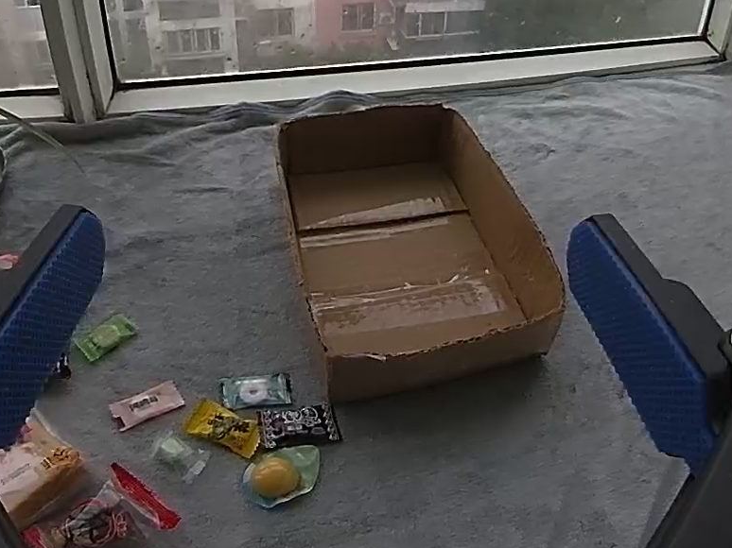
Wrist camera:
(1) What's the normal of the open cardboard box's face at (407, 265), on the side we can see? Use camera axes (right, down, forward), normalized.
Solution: (0.04, -0.65, -0.76)
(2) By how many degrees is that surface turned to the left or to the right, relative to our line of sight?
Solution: to the right by 6°
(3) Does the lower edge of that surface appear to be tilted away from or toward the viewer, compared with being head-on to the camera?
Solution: toward the viewer
